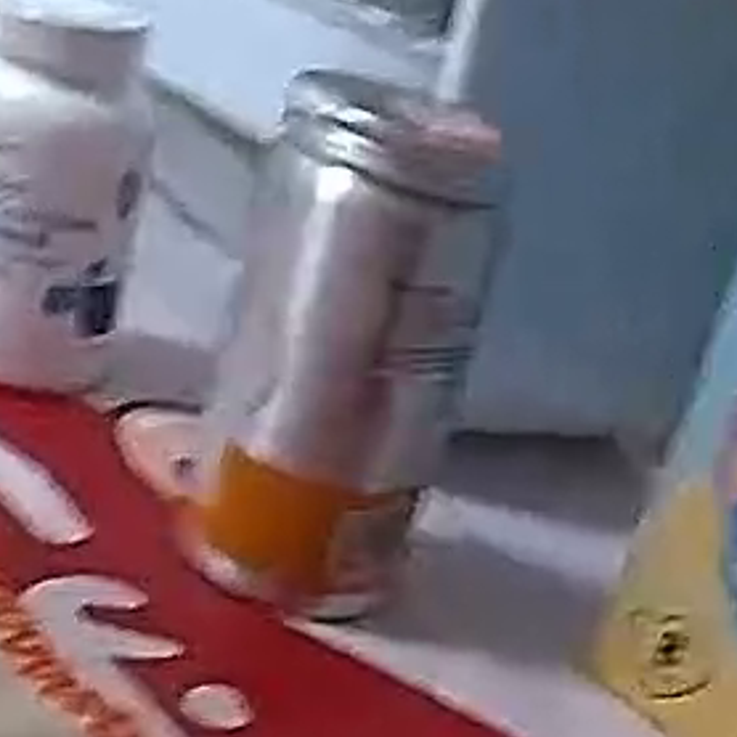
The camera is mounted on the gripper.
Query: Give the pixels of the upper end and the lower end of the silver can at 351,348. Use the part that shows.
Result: 415,91 and 276,605
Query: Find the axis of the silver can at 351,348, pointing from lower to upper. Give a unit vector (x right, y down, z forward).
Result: (0.29, -0.91, -0.28)
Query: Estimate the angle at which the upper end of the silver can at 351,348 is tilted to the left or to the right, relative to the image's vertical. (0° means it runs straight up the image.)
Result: 15 degrees to the right
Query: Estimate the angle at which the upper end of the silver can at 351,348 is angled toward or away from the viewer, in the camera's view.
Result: 16 degrees toward the viewer
